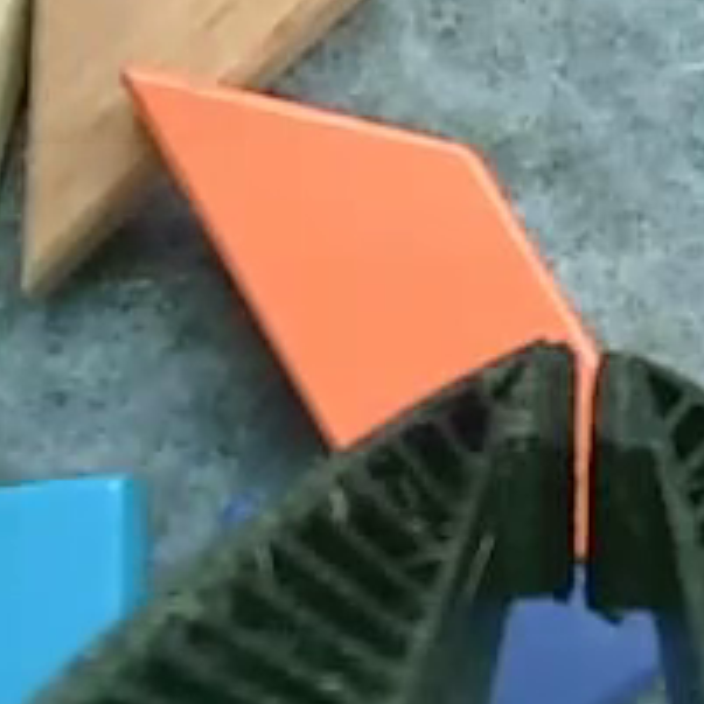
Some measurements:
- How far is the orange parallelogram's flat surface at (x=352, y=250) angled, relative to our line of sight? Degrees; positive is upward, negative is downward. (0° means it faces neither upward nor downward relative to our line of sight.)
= 13
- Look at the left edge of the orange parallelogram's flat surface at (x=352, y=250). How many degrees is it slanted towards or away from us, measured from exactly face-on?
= 4° away
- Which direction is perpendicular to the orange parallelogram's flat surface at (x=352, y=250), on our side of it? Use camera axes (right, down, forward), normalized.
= x=-0.06, y=-0.17, z=-0.98
